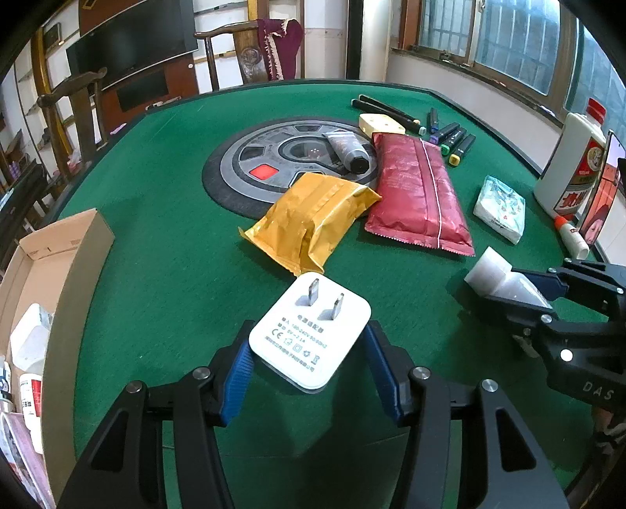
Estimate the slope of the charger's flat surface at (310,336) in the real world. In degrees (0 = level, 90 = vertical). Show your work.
Normal (right, down, forward): [0.02, -0.61, -0.79]
Up: [0.00, -0.61, -0.79]
Result: 1 degree
